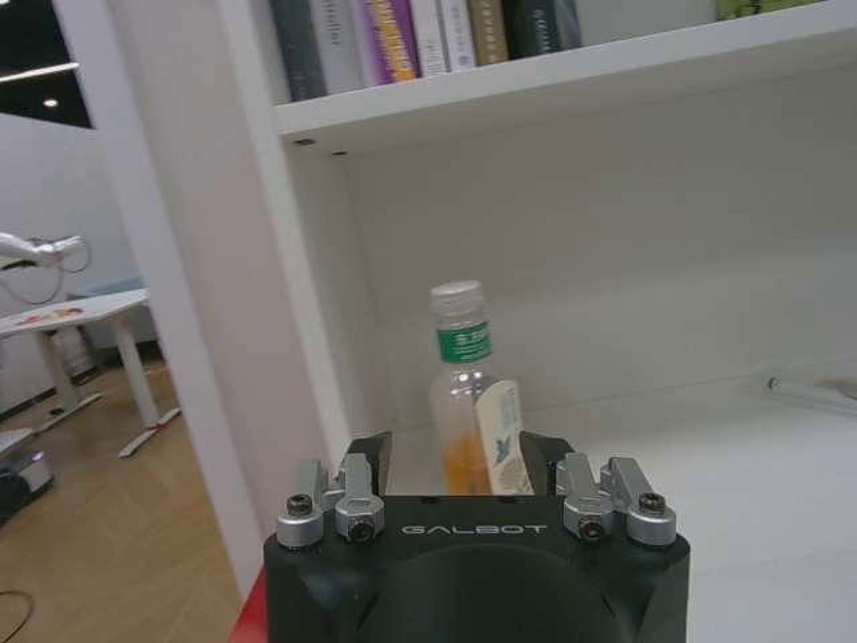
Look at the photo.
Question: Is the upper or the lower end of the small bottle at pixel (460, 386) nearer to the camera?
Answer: Upper.

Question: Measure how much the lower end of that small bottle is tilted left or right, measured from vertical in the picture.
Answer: 0 deg.

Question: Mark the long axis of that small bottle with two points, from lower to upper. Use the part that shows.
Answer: (460, 495) and (460, 281)

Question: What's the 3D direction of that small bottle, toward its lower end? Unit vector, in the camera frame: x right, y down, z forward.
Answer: x=0.01, y=0.98, z=0.18

